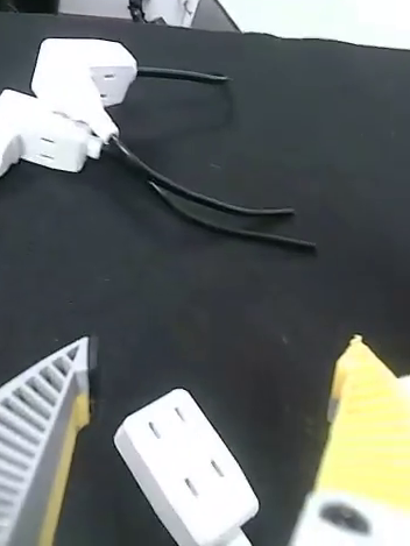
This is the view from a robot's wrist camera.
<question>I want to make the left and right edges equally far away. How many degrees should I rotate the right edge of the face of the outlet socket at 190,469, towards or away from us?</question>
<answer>turn it 15 degrees towards us</answer>
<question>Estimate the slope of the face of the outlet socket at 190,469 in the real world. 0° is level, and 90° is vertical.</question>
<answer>4 degrees</answer>
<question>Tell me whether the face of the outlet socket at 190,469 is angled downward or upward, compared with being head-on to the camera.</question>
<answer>upward</answer>
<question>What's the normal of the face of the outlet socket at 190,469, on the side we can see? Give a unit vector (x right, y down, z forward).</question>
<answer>(0.26, -0.59, -0.76)</answer>
